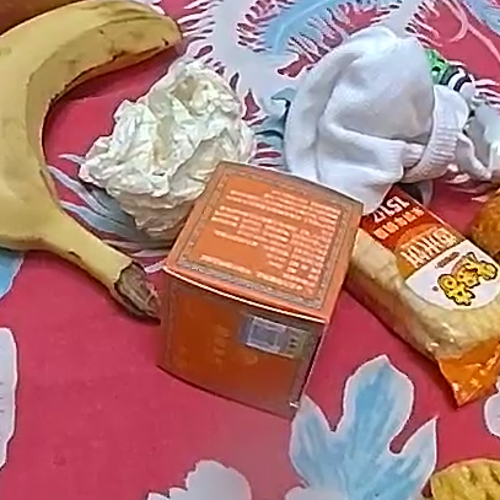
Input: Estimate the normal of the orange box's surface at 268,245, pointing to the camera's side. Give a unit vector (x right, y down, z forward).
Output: (0.11, -0.66, -0.74)
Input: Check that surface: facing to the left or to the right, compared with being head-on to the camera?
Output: Right
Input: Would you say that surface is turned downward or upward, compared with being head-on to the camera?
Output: Up
